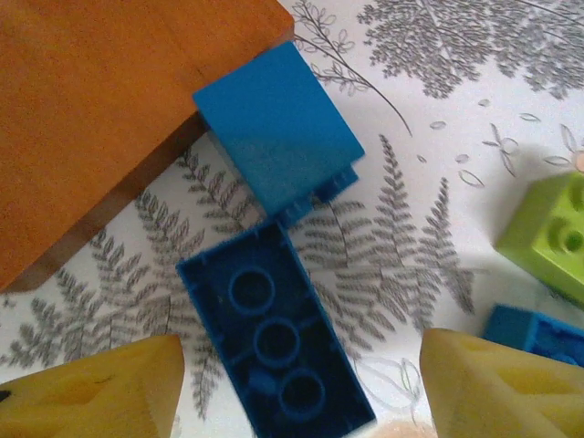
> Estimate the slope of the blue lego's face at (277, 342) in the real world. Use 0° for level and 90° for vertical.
3°
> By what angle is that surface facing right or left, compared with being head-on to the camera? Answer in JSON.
{"direction": "right", "degrees": 1}
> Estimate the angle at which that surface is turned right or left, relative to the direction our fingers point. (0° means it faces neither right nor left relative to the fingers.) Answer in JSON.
{"direction": "right", "degrees": 5}
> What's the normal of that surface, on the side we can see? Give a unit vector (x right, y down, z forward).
[0.05, -0.13, -0.99]
